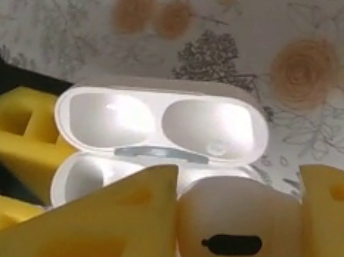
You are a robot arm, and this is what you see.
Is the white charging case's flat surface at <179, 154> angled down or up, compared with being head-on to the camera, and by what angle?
Down by 31 degrees.
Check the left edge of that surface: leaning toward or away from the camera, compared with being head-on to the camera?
Away from the camera.
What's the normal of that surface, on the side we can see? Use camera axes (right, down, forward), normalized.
x=-0.30, y=0.46, z=-0.84
